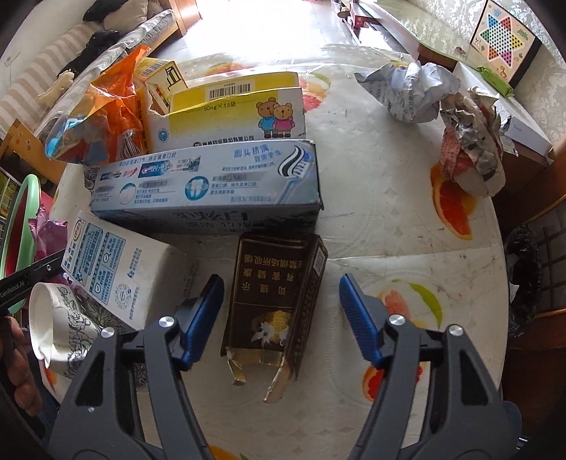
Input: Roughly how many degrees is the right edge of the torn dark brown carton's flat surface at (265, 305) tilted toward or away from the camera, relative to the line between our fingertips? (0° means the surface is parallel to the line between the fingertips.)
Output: away by 3 deg
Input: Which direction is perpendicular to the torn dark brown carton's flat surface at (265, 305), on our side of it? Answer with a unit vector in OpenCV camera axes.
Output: (0.06, -0.28, -0.96)
